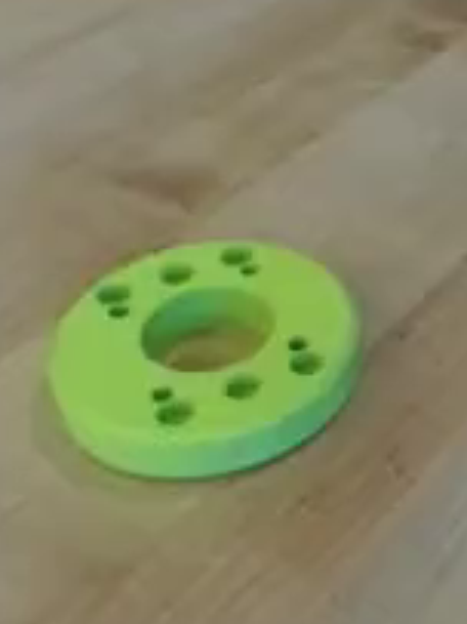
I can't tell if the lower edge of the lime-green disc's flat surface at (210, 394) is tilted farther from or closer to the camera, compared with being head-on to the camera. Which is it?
closer

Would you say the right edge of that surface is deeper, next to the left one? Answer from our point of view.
no

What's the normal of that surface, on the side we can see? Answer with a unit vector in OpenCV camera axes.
x=-0.12, y=-0.72, z=-0.69

